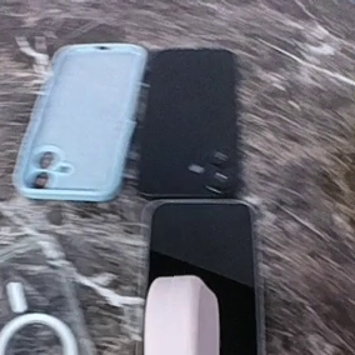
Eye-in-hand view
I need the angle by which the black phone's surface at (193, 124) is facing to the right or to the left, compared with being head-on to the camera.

1° left

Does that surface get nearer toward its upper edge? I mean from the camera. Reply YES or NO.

NO

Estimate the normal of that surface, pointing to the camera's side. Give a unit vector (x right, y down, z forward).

x=-0.05, y=-0.52, z=-0.85

